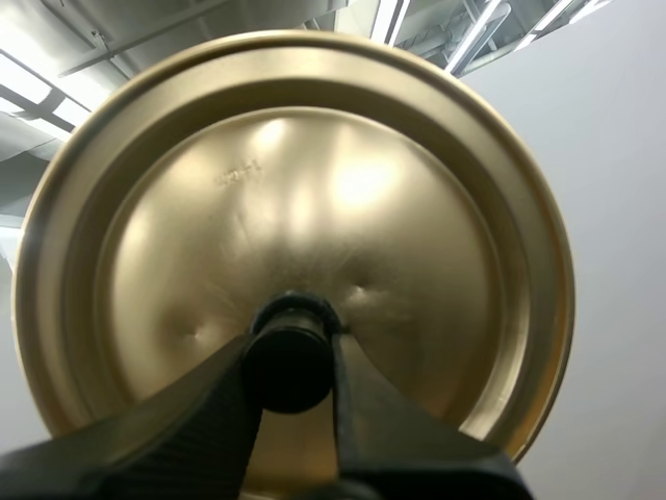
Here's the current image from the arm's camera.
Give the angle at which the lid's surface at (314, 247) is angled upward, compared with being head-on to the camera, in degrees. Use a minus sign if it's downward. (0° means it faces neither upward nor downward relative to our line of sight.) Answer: -2
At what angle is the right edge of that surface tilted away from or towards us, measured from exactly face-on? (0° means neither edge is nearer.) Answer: towards us by 2°
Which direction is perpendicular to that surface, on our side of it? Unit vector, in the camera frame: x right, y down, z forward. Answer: (0.01, 0.04, -1.00)
